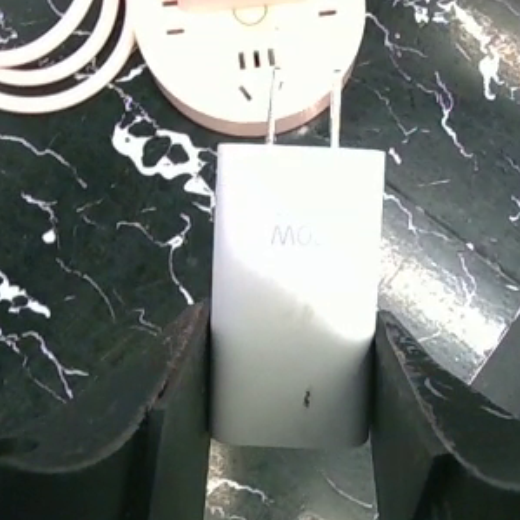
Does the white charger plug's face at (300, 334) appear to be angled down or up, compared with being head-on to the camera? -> down
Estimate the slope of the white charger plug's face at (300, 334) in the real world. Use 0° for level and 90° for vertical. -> 11°
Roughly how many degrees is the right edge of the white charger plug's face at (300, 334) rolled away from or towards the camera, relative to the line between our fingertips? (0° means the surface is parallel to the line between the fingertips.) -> 1° away
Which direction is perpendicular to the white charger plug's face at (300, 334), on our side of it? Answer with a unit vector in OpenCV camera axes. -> x=-0.05, y=0.16, z=-0.99
